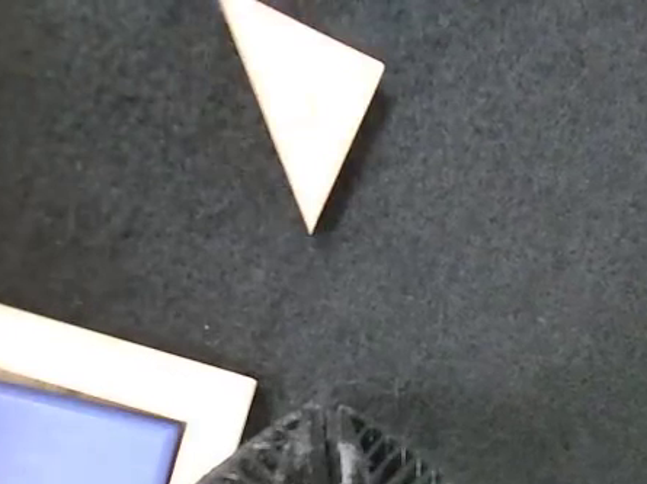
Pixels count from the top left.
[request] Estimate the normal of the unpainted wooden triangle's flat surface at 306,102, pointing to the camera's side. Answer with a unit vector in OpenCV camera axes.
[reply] x=0.01, y=-0.09, z=-1.00
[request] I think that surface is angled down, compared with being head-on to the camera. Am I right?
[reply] no
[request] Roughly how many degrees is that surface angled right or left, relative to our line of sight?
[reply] left by 1°
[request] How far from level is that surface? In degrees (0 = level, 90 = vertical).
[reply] 2°
